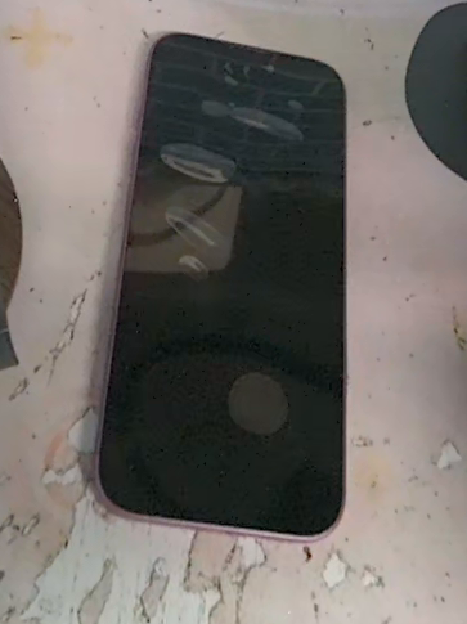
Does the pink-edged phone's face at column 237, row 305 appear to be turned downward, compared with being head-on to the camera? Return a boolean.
False
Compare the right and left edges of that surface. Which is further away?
Right.
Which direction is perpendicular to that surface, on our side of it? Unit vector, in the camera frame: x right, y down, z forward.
(0.23, -0.30, -0.93)
